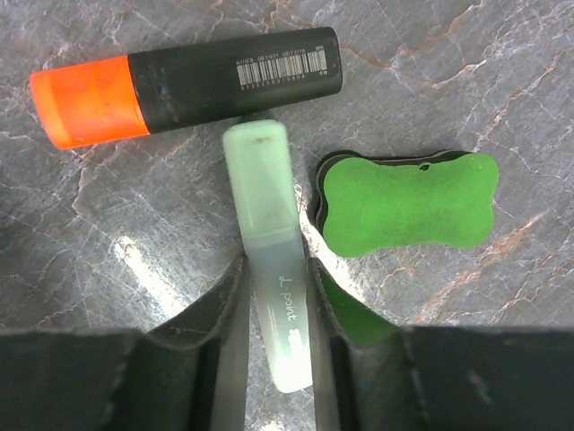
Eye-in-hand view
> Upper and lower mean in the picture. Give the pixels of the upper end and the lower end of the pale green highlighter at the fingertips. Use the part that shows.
column 255, row 121 and column 294, row 391
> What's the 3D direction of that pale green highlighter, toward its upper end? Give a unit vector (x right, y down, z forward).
(-0.12, -0.95, -0.30)
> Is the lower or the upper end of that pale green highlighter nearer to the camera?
upper
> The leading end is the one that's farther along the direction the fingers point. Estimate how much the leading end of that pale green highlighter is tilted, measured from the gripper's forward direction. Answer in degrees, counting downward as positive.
-58
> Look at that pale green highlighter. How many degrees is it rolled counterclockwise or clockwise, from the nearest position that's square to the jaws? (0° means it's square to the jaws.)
CCW by 8 degrees
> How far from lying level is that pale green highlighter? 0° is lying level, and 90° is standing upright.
2 degrees
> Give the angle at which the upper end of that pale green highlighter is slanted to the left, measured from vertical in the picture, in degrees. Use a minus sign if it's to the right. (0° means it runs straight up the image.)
8
